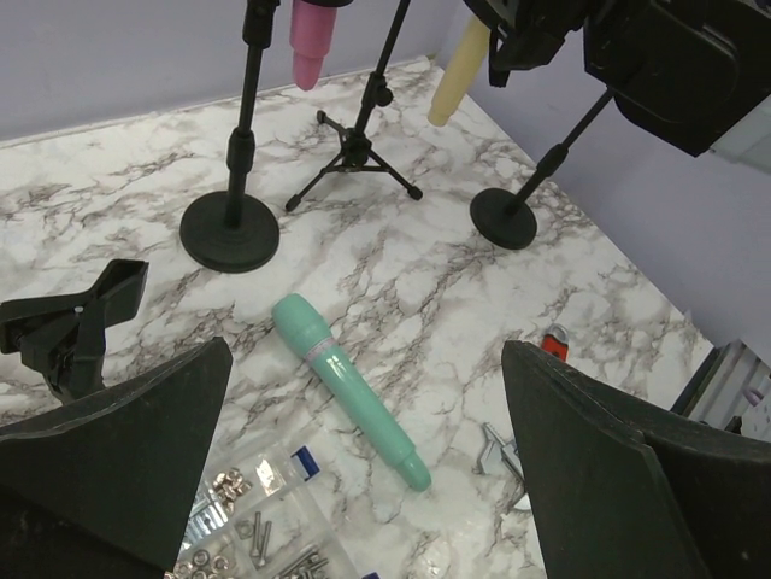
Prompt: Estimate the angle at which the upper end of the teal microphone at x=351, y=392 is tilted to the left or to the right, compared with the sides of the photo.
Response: left by 38°

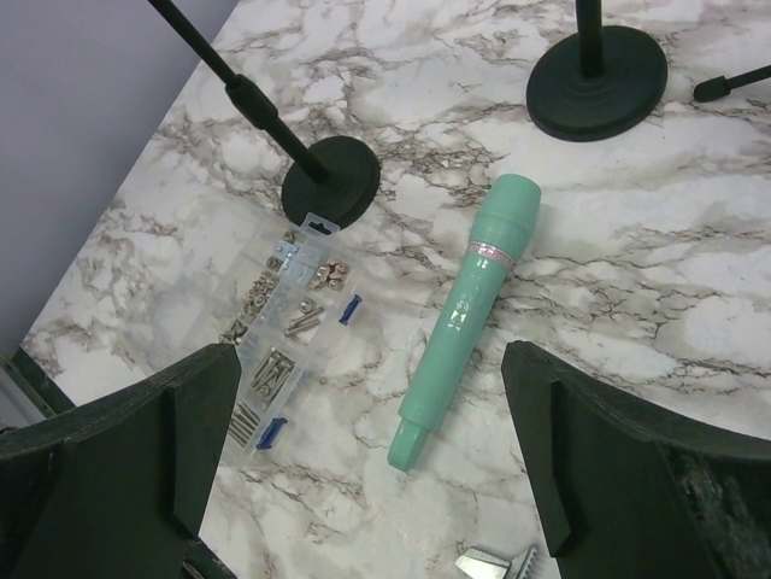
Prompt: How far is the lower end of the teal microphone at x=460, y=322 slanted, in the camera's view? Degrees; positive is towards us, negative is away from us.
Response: 5

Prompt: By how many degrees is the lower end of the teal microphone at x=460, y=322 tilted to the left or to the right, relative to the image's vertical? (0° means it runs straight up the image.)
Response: left by 23°

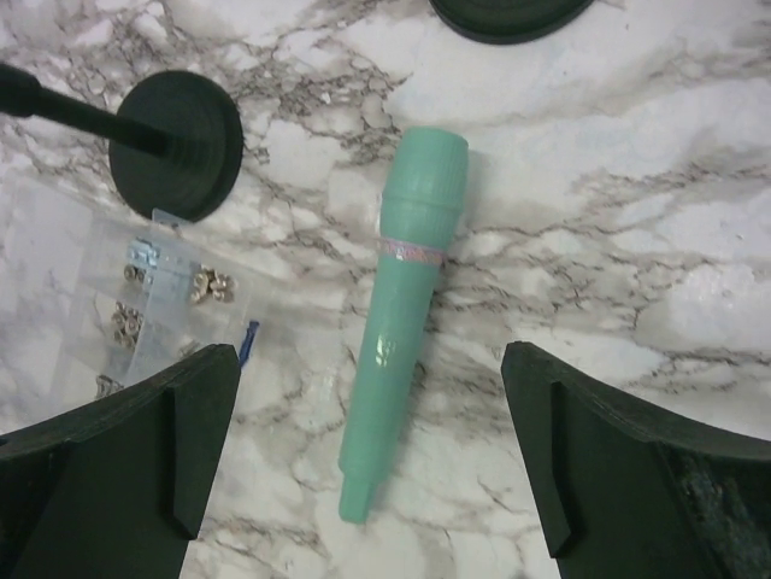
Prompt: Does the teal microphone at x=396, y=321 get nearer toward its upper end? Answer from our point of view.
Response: yes

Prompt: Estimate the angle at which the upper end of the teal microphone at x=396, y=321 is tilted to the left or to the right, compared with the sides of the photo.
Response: right by 12°

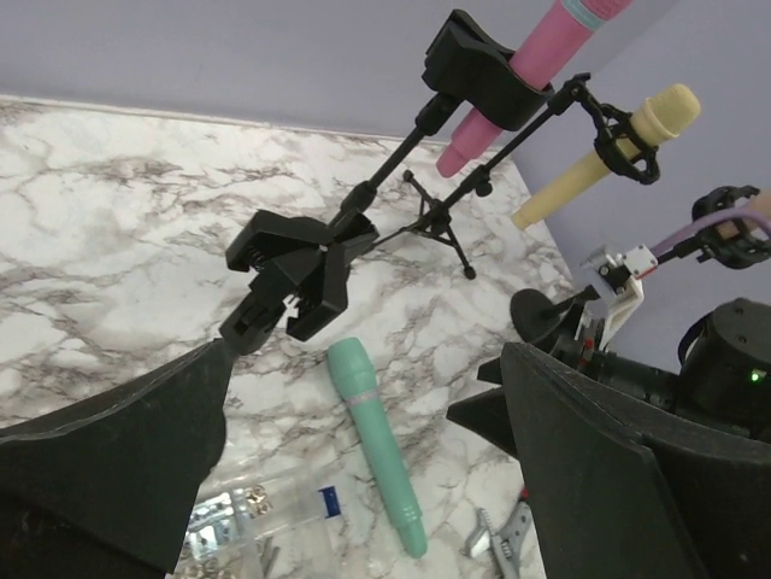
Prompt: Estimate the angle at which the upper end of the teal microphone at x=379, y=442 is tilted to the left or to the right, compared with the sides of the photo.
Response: left by 20°

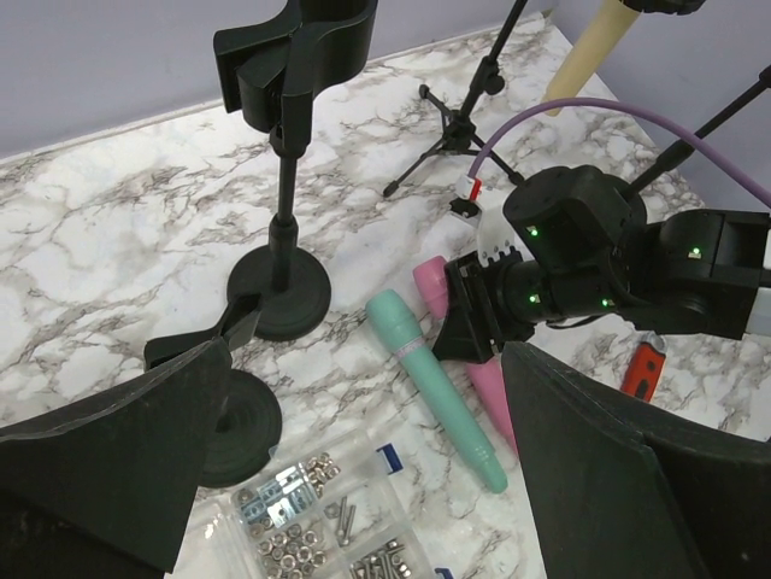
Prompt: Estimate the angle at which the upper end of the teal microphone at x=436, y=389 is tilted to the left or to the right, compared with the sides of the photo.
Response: left by 33°

